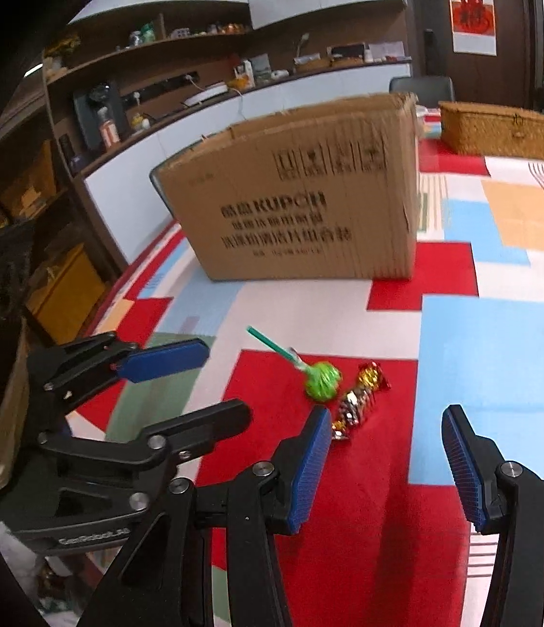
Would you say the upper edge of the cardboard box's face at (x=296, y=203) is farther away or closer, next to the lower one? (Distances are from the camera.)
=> Closer.
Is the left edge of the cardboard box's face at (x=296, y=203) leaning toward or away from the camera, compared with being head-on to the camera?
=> Away from the camera.
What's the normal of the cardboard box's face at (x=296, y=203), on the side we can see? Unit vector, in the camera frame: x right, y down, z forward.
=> [-0.36, 0.76, -0.54]
